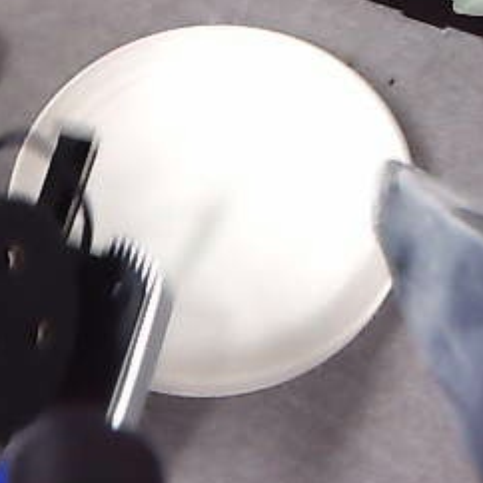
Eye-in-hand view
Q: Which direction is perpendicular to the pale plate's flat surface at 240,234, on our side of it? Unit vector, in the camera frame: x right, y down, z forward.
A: x=-0.11, y=-0.40, z=-0.91
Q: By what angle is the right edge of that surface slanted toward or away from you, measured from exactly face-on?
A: toward me by 7 deg
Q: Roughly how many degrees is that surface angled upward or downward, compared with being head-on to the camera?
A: upward by 24 deg
